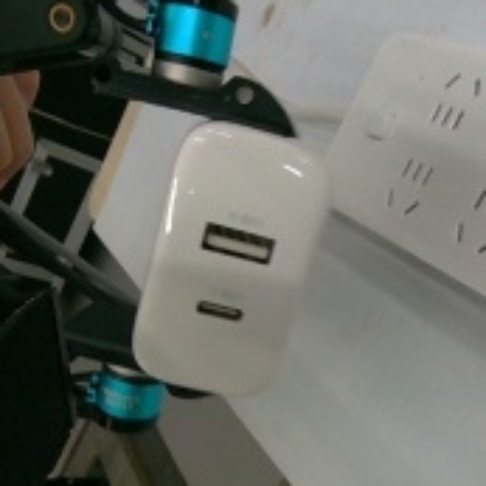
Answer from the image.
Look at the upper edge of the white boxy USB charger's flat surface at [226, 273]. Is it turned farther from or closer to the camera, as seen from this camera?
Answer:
Closer
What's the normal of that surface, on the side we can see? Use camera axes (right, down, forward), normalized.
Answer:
(-0.02, 0.21, -0.98)
